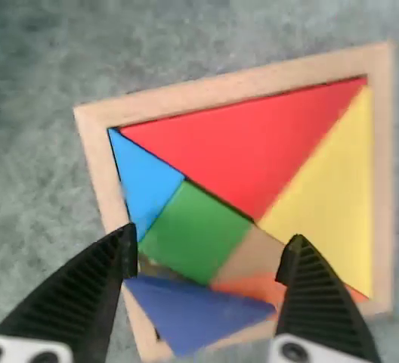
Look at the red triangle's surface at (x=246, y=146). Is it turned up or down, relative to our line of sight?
down

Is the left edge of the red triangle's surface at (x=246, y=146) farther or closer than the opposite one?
closer

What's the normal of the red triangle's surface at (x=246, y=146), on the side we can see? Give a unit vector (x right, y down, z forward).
(0.20, 0.27, -0.94)

